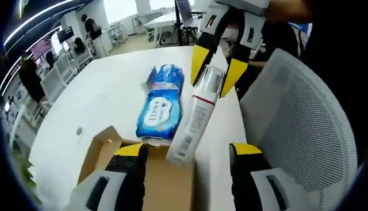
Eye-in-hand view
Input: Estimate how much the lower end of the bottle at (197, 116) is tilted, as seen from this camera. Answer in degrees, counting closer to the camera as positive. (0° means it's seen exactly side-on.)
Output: 0
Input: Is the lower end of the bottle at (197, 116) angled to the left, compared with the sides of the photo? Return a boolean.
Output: True
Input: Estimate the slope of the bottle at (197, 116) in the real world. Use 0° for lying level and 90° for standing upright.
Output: 32°
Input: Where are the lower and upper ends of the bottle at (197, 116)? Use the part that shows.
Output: (175, 164) and (217, 67)
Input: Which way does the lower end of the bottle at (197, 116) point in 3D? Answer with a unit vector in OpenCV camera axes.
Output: (-0.40, 0.92, -0.04)
